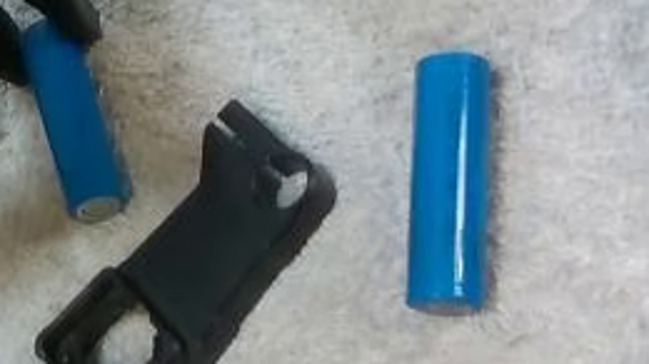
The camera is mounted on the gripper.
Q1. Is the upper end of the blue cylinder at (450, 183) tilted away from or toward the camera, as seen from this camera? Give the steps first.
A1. Ends: upper (457, 53); lower (444, 311)
Axis, lower to upper (right, down, forward): x=0.06, y=-0.96, z=0.29
Result: away

